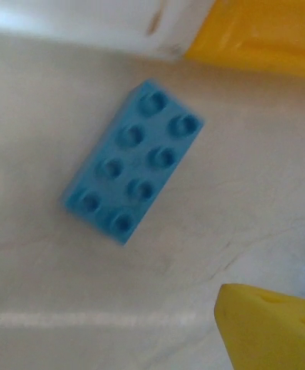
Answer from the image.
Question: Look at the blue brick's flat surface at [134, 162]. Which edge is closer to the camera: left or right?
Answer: The left edge.

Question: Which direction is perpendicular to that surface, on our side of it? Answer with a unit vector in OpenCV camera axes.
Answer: x=0.40, y=0.08, z=-0.91

